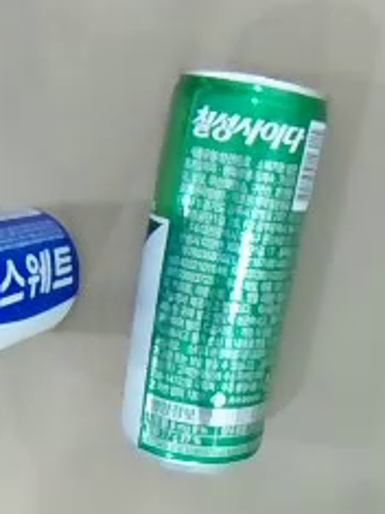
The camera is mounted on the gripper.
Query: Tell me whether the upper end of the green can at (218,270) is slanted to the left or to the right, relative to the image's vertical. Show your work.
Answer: Ends: upper (256,75); lower (188,466)
Result: Right
